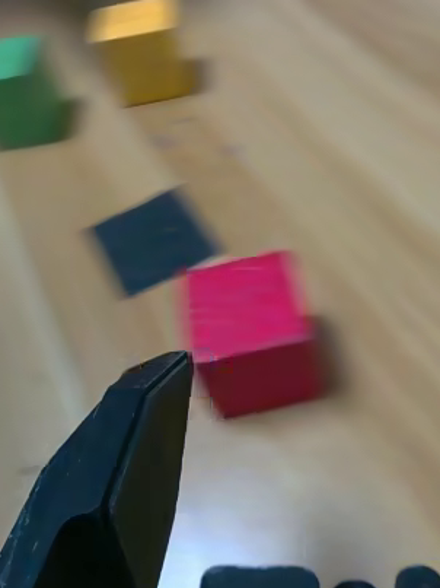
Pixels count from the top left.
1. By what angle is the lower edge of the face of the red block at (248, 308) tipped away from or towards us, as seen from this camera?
36° towards
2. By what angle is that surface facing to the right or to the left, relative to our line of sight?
14° left
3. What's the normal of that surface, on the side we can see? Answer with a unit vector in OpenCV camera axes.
(-0.24, -0.59, -0.77)
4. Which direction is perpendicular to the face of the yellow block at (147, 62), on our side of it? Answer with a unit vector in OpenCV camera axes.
(0.00, 0.75, -0.66)
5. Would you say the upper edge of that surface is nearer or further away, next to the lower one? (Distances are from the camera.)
nearer
